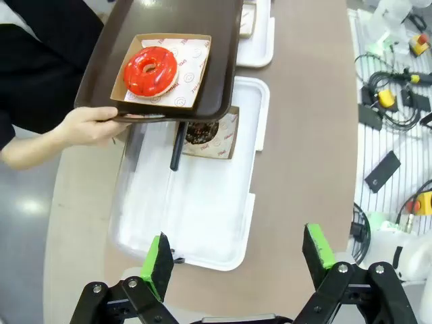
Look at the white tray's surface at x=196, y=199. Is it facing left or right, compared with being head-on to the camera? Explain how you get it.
Normal (right, down, forward): [-0.12, -0.20, -0.97]
Result: left
